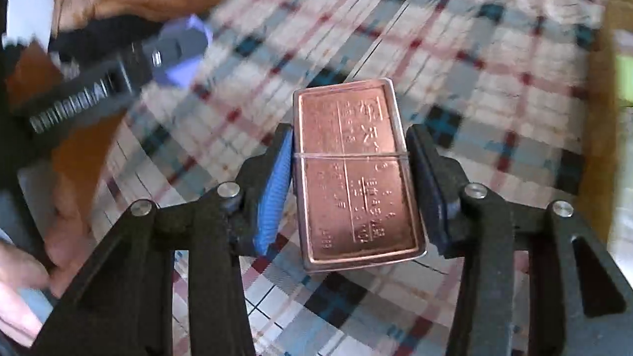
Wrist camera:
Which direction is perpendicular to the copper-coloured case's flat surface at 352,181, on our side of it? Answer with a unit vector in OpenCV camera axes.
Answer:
[-0.20, -0.29, -0.94]
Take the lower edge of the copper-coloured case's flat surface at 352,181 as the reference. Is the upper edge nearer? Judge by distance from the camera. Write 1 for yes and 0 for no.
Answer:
0
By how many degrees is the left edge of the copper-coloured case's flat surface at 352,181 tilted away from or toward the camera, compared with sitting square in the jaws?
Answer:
6 degrees away
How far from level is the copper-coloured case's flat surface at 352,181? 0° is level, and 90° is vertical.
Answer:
6 degrees
